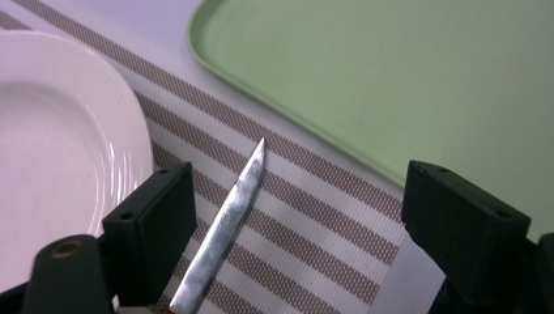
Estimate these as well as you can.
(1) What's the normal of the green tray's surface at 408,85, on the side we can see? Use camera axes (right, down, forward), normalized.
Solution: x=-0.11, y=-0.29, z=-0.95
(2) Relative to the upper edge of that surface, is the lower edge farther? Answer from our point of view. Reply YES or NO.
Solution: NO
